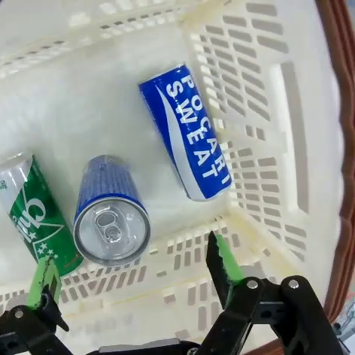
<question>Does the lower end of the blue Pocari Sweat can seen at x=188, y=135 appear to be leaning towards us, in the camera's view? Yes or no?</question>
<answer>No</answer>
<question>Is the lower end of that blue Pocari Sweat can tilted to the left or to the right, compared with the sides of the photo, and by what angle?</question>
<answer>20° right</answer>
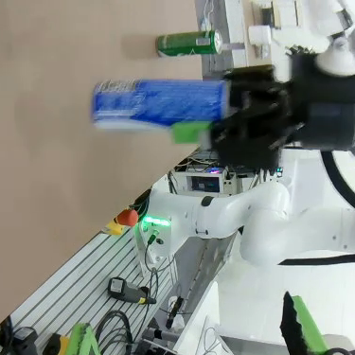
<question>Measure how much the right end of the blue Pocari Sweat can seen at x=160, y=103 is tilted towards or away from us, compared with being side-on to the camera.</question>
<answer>10° towards</answer>
